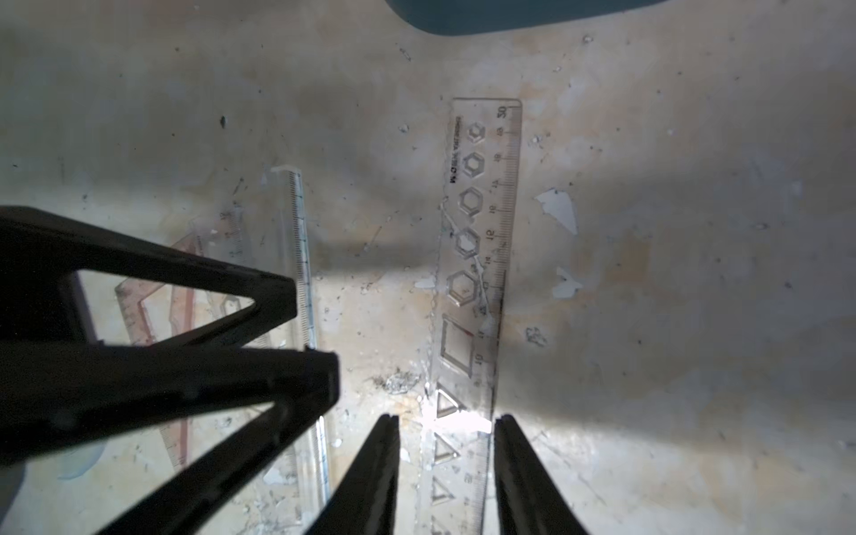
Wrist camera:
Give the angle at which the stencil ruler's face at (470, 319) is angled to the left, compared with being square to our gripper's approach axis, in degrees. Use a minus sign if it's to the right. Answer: 15
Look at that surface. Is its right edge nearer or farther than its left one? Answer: nearer
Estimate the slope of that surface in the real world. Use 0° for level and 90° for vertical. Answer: 0 deg
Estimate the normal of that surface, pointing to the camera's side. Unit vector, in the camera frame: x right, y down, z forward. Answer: x=-0.27, y=0.04, z=-0.96
